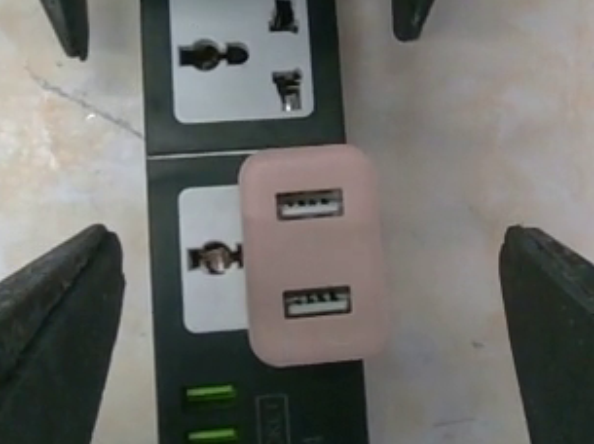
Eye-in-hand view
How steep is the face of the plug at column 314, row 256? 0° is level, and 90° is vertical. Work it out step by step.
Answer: Normal (right, down, forward): [0.03, -0.03, -1.00]
Up: [0.07, -0.05, -1.00]
Result: 2 degrees
